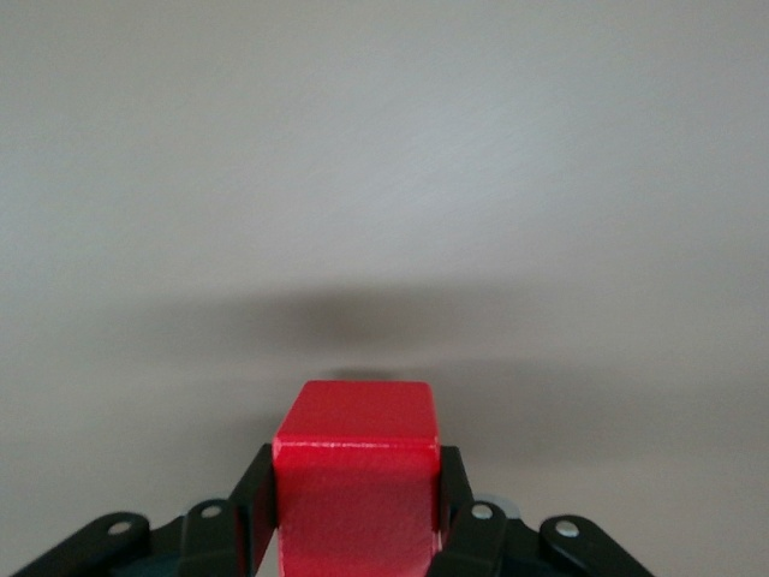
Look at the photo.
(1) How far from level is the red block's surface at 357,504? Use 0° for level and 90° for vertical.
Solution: 2°
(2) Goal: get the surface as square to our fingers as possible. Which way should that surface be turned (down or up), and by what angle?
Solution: turn it up by 4°
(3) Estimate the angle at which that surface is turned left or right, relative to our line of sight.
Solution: left by 6°
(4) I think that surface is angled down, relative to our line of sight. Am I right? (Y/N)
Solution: Y
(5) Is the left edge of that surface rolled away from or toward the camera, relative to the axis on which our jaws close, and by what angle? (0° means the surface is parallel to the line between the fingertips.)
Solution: away by 1°
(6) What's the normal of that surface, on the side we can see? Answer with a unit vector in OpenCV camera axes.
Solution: x=-0.03, y=0.15, z=-0.99
